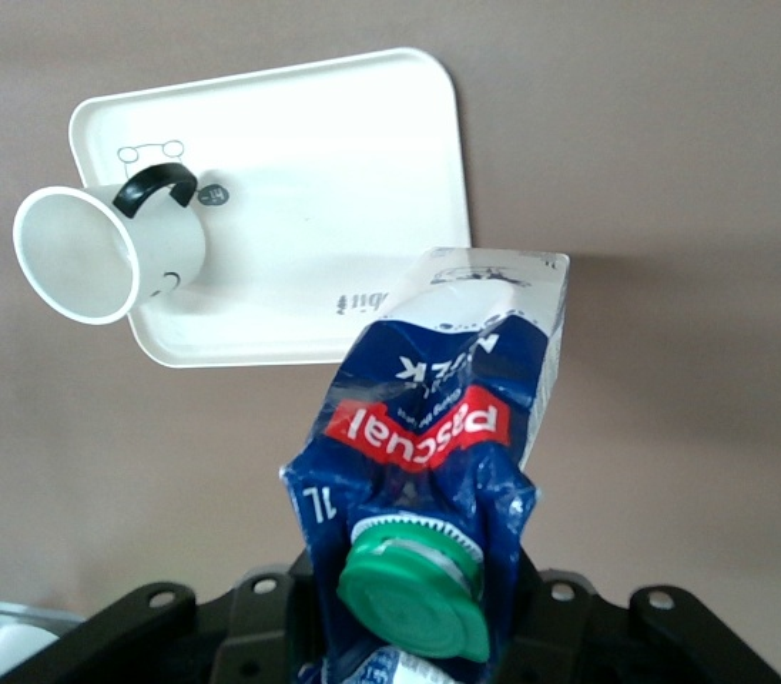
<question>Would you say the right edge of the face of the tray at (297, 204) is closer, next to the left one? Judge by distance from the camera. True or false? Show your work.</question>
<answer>Normal (right, down, forward): x=-0.30, y=0.35, z=-0.89
Result: True.</answer>
